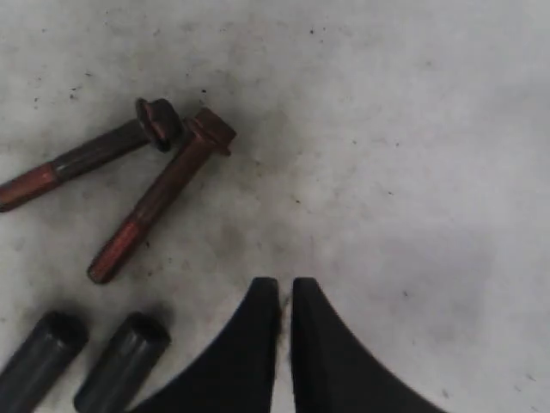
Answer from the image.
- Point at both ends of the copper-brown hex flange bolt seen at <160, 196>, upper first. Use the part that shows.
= <222, 120> and <92, 280>
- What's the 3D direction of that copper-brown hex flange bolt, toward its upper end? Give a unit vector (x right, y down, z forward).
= x=0.63, y=-0.78, z=-0.04
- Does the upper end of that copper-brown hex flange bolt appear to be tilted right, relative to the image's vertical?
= yep
